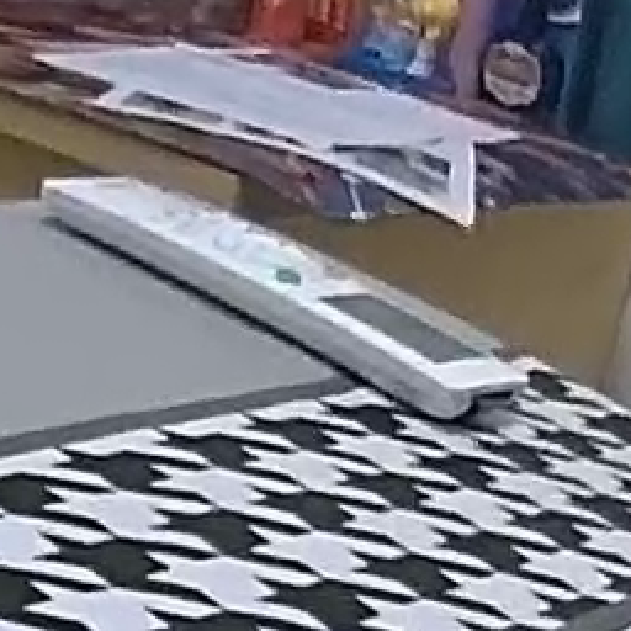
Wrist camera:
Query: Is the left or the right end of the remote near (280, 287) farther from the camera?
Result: The left end.
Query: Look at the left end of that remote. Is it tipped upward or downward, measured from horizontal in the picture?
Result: Upward.
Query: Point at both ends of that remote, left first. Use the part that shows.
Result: (46, 182) and (508, 406)
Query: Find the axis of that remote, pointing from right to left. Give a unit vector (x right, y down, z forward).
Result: [-0.77, -0.36, 0.52]
